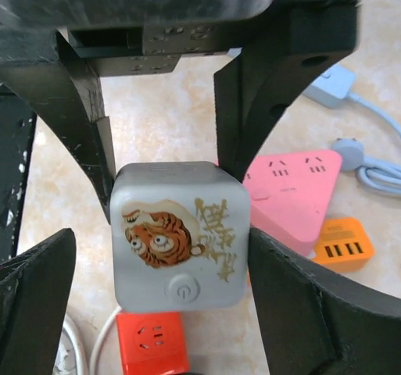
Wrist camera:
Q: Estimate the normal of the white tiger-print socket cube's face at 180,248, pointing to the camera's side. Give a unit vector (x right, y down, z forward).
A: x=0.19, y=0.24, z=-0.95
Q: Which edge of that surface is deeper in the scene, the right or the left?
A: The right edge.
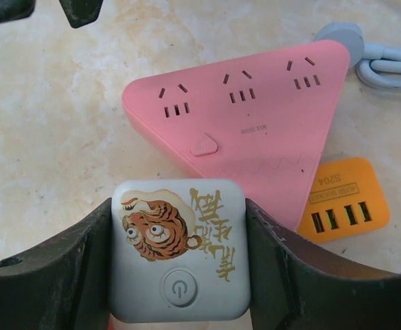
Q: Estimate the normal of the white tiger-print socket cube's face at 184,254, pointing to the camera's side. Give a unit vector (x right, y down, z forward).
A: x=0.07, y=-0.27, z=-0.96
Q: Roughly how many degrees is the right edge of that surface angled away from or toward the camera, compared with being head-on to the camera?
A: Away from the camera by 1 degree.
